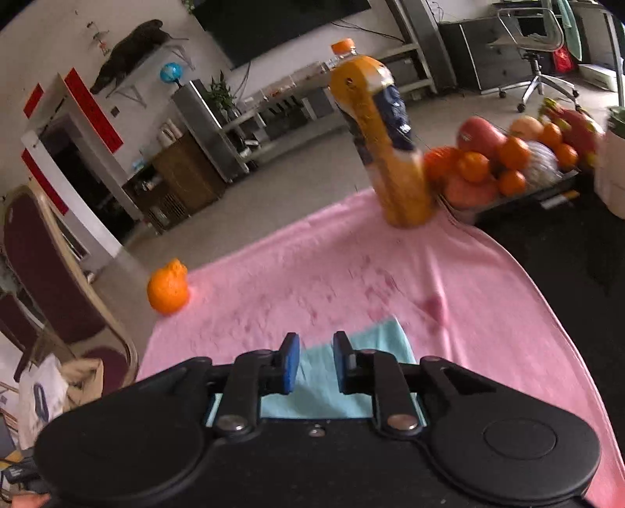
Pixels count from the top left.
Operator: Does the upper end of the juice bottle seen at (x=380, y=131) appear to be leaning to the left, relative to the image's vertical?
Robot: Yes.
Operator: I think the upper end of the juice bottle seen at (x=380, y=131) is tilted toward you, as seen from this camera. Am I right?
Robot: Yes.
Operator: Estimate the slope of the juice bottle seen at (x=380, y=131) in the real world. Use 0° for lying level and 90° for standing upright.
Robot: 87°.
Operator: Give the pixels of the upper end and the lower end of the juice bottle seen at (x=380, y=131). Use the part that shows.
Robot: (x=340, y=40) and (x=412, y=226)
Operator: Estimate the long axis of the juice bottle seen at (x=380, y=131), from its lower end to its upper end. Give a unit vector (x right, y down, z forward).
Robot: [-0.43, -0.71, -0.55]
